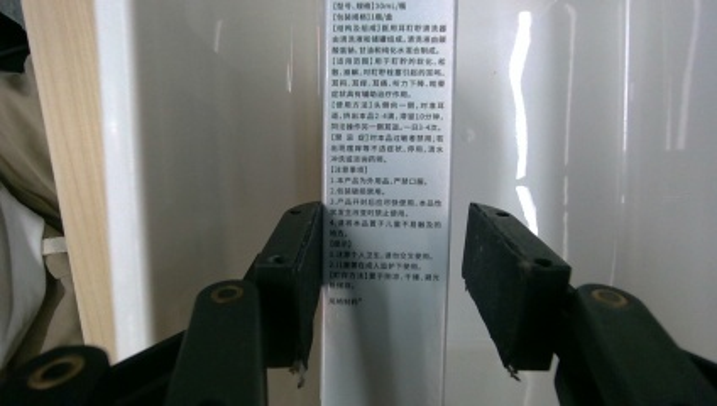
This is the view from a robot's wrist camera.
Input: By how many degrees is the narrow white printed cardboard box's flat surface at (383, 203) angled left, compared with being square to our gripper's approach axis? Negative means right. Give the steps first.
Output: Normal (right, down, forward): x=-0.05, y=0.02, z=-1.00
Fingers: x=-0.01, y=-0.31, z=0.95
Result: 4
